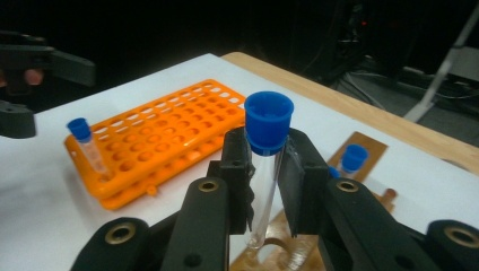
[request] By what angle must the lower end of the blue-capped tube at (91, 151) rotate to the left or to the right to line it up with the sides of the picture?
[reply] turn it 28 degrees to the left
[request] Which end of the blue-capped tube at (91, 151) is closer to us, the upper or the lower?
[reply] the upper end
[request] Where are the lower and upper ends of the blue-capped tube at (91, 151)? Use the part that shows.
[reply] (107, 180) and (74, 119)
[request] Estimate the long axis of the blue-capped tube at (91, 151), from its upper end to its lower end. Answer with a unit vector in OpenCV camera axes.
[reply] x=-0.10, y=0.67, z=0.73
